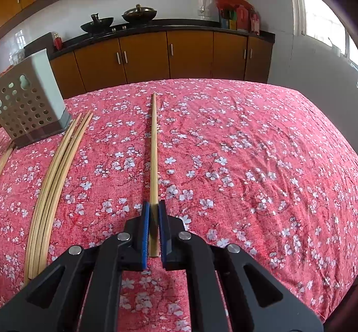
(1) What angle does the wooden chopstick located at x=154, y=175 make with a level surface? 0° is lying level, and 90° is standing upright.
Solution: 2 degrees
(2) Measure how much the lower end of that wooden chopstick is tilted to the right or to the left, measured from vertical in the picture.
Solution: 0 degrees
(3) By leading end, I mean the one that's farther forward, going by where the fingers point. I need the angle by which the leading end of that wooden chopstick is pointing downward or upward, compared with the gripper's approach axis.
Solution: 33 degrees upward
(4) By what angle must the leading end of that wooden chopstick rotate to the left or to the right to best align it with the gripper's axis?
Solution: 0 degrees
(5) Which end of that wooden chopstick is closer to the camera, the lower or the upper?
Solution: the lower end
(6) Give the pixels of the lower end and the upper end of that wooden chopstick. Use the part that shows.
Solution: x=154, y=257 and x=154, y=92
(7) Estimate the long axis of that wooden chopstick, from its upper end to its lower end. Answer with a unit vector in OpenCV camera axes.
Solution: [0.10, 0.74, -0.67]
